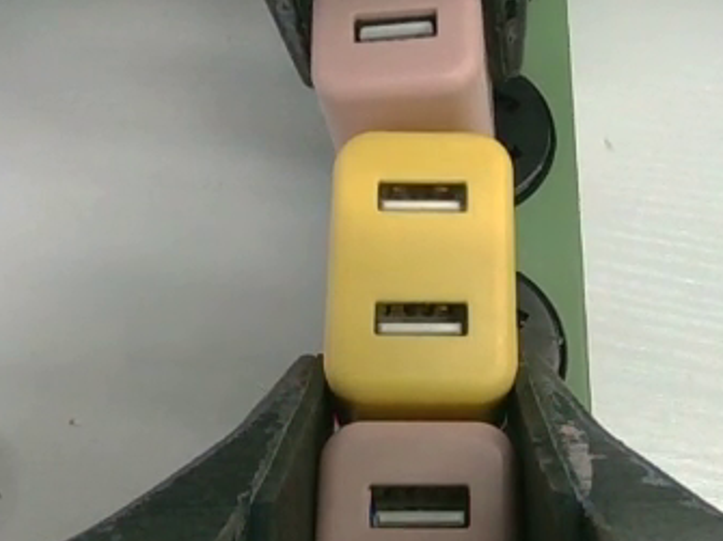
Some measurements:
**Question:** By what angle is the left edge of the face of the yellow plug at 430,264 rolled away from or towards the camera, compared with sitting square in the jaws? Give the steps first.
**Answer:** Normal (right, down, forward): x=-0.08, y=-0.38, z=-0.92
Line between the fingertips: x=1.00, y=-0.01, z=-0.08
Result: 0°

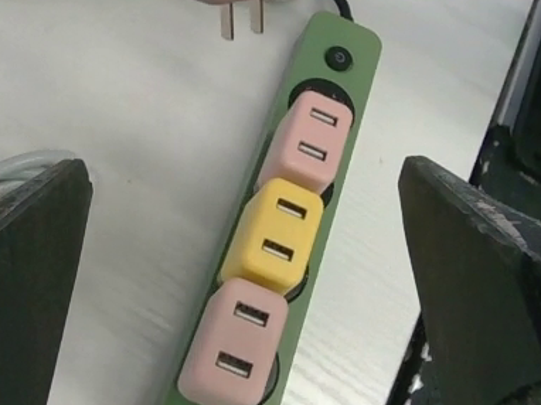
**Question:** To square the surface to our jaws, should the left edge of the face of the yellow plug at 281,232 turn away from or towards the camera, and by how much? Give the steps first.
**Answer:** Normal (right, down, forward): x=0.32, y=-0.31, z=-0.90
Line between the fingertips: x=1.00, y=-0.01, z=0.03
Result: turn it away from the camera by 17°

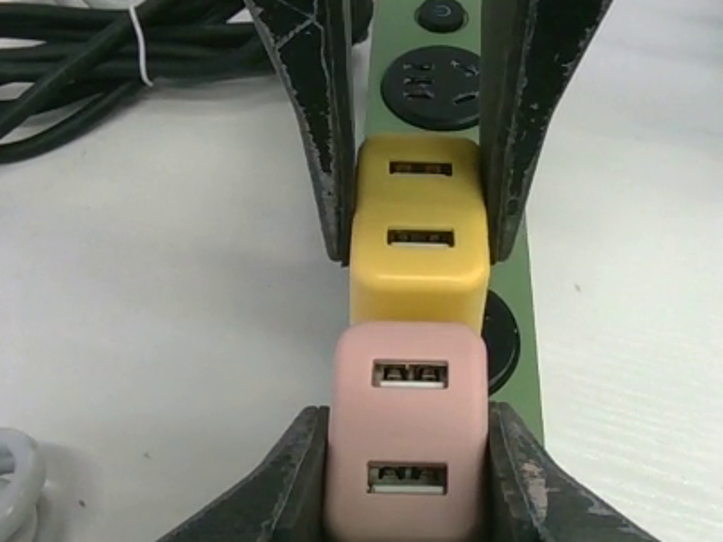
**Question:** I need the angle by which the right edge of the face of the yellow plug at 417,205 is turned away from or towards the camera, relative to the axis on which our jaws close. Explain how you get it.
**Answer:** Normal (right, down, forward): x=-0.03, y=-0.58, z=-0.81
Line between the fingertips: x=1.00, y=-0.01, z=-0.07
Result: away by 2°

